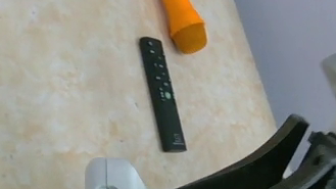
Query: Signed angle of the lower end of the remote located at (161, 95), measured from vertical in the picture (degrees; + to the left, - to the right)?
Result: -13
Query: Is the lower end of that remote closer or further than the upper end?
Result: closer
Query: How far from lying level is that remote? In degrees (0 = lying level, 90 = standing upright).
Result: 0 degrees
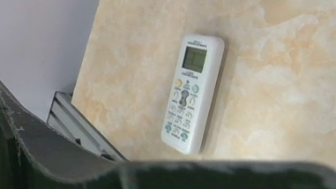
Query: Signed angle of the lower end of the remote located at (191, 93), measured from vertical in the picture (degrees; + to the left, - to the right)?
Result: 15
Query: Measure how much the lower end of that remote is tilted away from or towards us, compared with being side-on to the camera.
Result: away by 7 degrees
